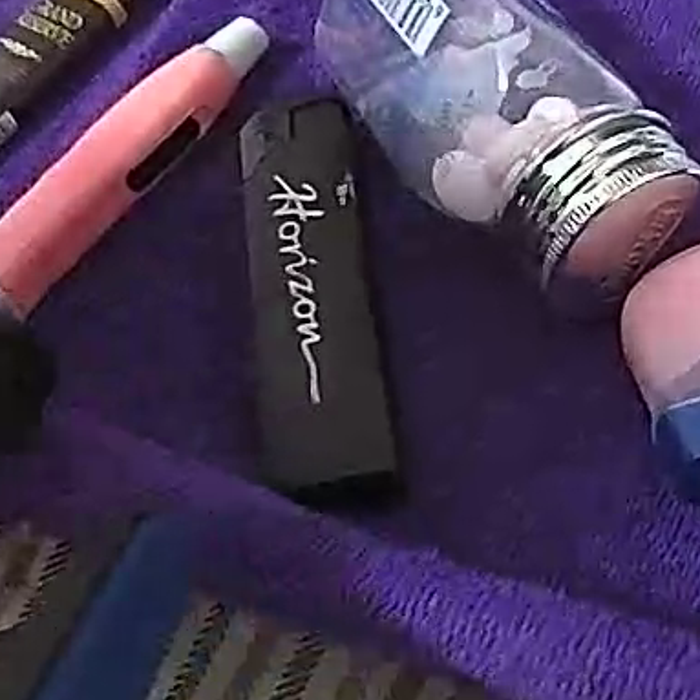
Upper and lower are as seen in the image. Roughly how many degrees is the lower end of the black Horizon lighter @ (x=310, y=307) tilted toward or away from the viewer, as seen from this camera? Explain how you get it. Ends: lower (x=333, y=509); upper (x=291, y=104)
Axis, upper to lower (right, down, forward): x=0.10, y=0.83, z=-0.54
Result: 37 degrees toward
